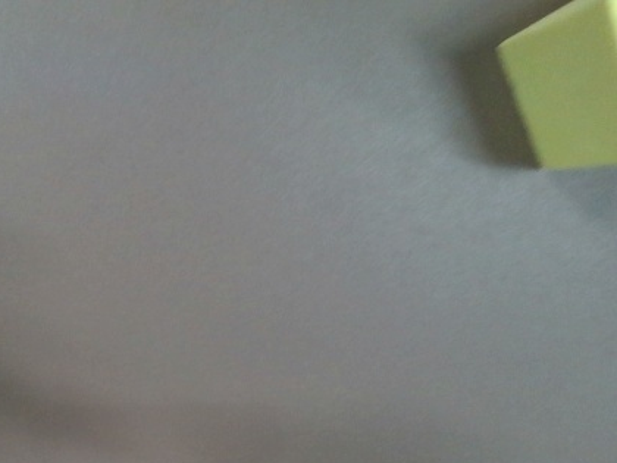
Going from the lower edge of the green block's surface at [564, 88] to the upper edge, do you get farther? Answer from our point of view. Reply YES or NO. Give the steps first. Normal (right, down, forward): (-0.87, 0.46, -0.18)
Result: NO
